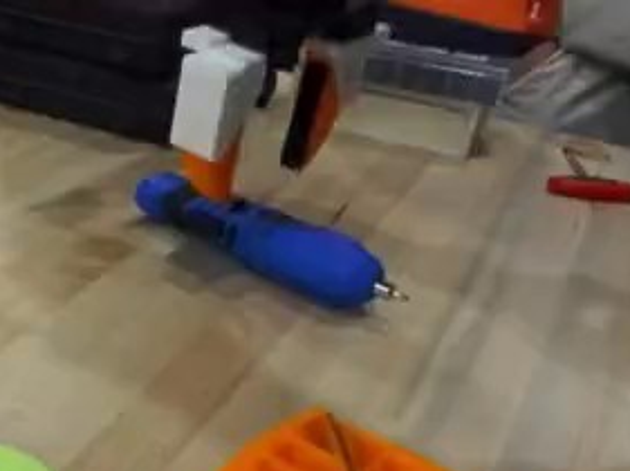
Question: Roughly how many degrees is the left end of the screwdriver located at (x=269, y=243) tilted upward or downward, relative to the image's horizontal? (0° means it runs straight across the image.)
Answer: 24 degrees upward

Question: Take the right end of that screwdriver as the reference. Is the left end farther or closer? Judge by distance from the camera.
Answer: Farther

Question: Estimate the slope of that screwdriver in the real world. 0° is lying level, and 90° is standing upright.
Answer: 0 degrees

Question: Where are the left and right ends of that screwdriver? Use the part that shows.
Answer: (x=137, y=186) and (x=404, y=302)

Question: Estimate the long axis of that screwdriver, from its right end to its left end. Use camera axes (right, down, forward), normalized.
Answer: (-0.82, -0.36, 0.44)

